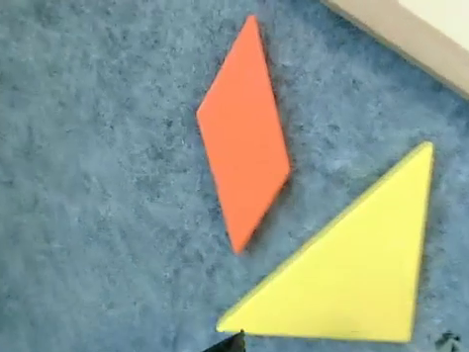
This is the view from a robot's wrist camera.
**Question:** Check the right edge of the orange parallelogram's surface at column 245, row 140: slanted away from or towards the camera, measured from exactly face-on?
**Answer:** Towards

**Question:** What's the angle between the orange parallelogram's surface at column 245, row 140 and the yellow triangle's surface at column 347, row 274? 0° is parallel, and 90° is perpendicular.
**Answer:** 4 degrees

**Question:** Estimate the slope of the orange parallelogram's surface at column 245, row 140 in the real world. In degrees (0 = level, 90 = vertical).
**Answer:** 3 degrees

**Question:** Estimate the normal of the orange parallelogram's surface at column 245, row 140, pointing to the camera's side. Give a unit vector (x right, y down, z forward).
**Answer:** (-0.18, 0.20, -0.96)

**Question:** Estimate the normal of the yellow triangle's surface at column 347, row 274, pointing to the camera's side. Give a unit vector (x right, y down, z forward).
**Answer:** (-0.20, 0.25, -0.95)

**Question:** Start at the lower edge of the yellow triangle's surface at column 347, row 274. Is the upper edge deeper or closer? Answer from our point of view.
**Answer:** Closer

